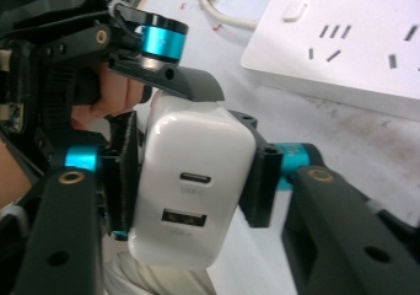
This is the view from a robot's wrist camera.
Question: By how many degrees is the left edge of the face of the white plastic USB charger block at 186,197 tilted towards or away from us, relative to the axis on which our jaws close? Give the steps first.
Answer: Normal (right, down, forward): (0.09, 0.35, -0.93)
Line between the fingertips: (0.98, 0.01, 0.19)
Result: away by 5 deg

